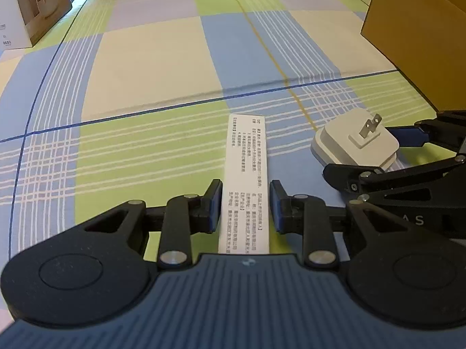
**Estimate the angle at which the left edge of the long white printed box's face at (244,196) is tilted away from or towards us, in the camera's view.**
Towards us by 4 deg.

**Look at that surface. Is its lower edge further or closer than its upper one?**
Closer.

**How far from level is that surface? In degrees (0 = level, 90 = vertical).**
2 deg.

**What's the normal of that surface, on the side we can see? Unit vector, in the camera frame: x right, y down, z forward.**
[0.02, -0.49, -0.87]

